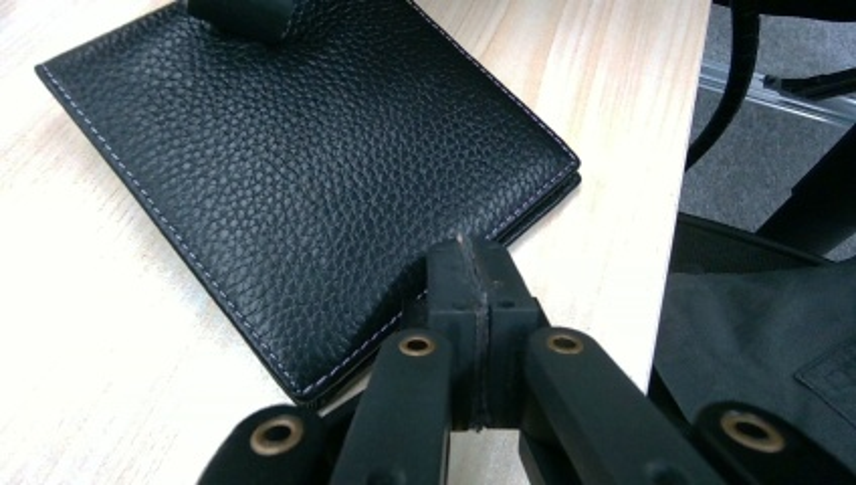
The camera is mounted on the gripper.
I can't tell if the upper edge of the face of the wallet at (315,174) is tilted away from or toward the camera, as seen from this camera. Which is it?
Away
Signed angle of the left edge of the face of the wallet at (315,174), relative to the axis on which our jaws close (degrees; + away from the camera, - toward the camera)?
-6
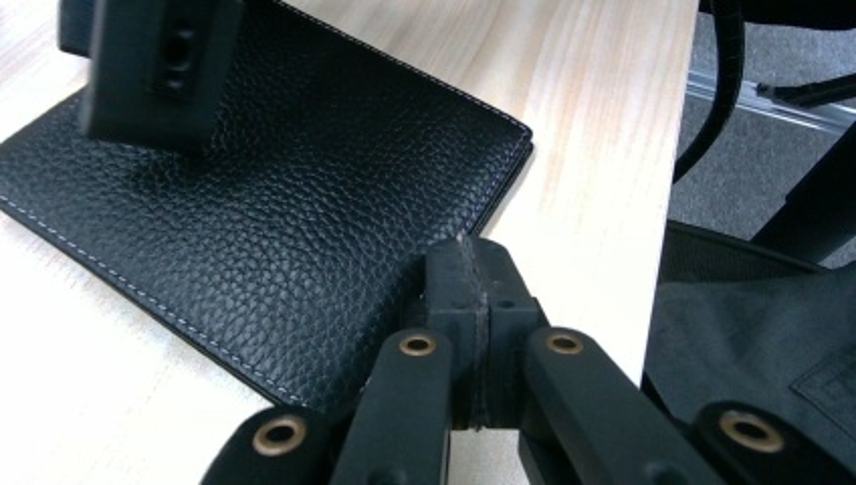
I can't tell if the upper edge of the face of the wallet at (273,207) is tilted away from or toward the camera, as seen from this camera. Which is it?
Away
